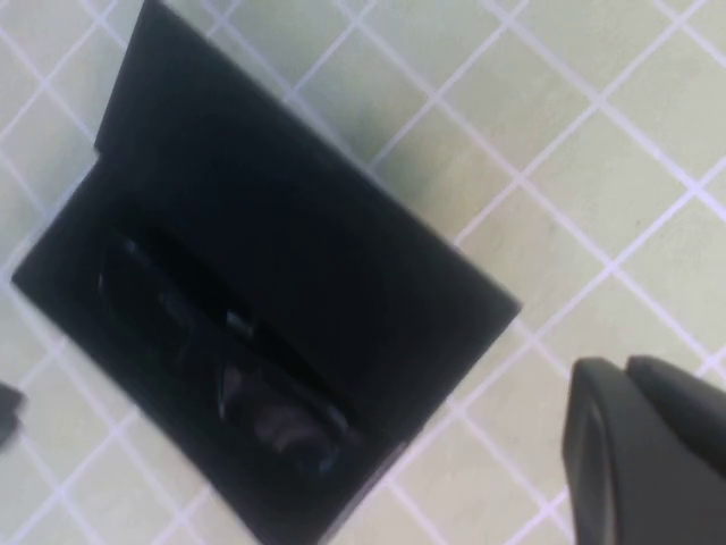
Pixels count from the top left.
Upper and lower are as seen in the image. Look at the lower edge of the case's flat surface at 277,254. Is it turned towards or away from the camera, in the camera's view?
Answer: Away
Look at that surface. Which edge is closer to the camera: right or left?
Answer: Right
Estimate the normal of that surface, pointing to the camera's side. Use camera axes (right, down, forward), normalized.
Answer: [-0.48, 0.17, -0.86]
